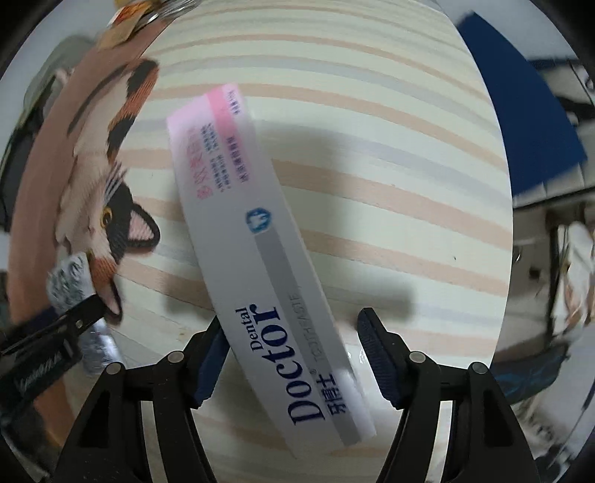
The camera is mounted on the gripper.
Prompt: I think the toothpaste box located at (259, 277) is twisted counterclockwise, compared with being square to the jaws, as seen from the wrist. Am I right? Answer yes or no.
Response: yes

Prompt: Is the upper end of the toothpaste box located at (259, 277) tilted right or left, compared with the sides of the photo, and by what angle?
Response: left by 20 degrees

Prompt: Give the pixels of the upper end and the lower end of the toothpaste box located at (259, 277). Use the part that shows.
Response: (203, 91) and (336, 454)

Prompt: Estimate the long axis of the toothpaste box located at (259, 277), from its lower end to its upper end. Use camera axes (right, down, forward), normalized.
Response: (-0.34, -0.94, 0.07)

